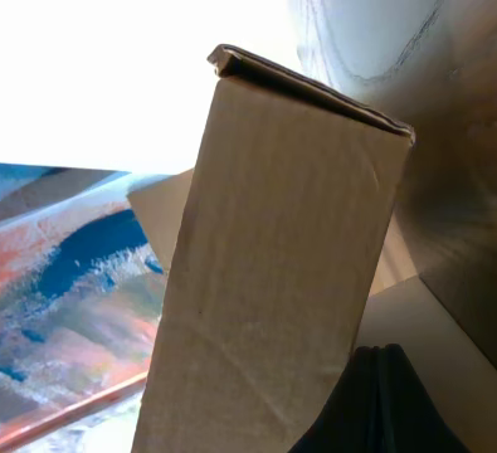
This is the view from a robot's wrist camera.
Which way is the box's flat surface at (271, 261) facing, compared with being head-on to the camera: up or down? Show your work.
Normal (right, down, forward): (-0.14, 0.27, -0.95)
Result: down
